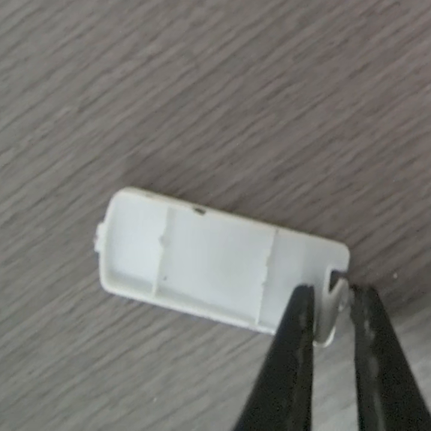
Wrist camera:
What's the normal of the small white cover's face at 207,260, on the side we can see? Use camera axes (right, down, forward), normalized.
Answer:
x=-0.33, y=0.27, z=-0.90
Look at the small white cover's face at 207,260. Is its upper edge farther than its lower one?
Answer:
No.
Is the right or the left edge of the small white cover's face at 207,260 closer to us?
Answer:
Right.
